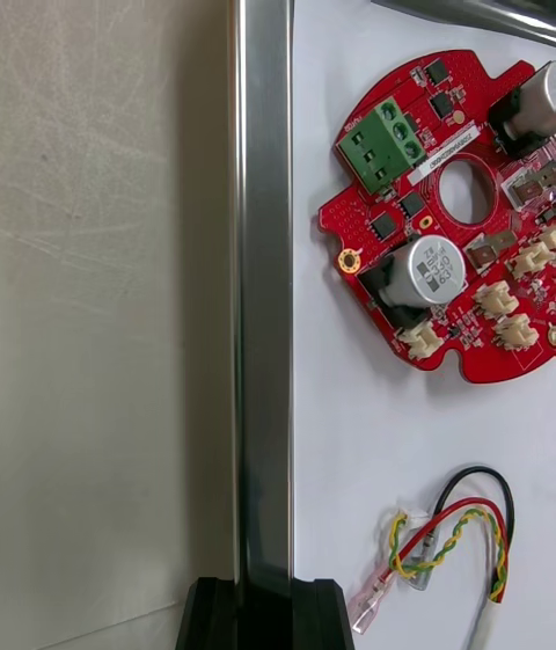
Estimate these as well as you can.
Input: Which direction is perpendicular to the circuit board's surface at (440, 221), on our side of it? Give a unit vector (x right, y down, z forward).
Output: x=0.35, y=-0.04, z=-0.94
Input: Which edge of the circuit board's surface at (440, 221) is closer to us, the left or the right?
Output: Left
